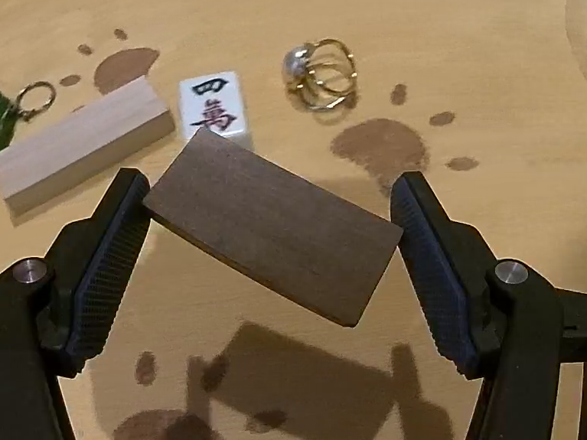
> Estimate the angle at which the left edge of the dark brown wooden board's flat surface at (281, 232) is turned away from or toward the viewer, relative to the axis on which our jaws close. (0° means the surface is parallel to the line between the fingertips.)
3° away
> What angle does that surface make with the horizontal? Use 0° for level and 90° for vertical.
7°
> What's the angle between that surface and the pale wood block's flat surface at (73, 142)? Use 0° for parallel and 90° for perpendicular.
6°
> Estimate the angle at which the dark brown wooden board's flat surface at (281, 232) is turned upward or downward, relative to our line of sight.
18° up
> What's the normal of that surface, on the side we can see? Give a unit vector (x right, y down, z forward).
(0.01, -0.34, -0.94)
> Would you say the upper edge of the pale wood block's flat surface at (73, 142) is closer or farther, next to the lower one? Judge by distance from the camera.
farther
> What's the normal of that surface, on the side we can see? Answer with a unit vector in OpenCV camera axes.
(-0.02, -0.43, -0.90)
